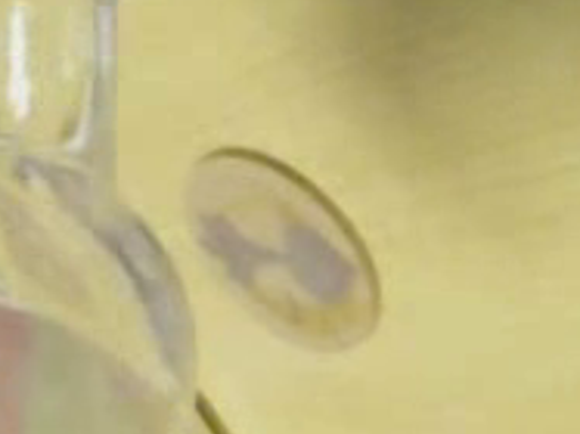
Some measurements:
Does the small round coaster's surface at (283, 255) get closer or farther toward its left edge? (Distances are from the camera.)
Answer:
Farther
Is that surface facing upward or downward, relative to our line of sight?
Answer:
Downward
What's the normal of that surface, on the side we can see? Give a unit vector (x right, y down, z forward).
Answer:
x=-0.59, y=0.55, z=-0.59
